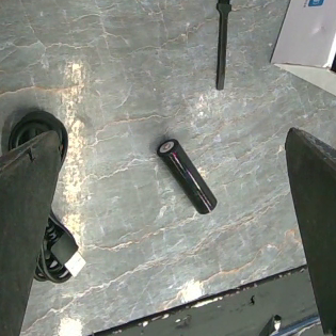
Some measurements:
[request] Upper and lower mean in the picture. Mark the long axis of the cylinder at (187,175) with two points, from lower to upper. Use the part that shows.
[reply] (210,211) and (164,141)
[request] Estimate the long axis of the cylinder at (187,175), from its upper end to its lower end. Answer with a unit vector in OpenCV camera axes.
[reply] (0.49, 0.71, 0.51)
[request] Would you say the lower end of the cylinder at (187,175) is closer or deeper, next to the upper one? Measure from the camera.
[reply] Deeper
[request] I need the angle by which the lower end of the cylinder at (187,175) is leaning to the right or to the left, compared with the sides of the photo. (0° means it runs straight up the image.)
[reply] Right by 34 degrees
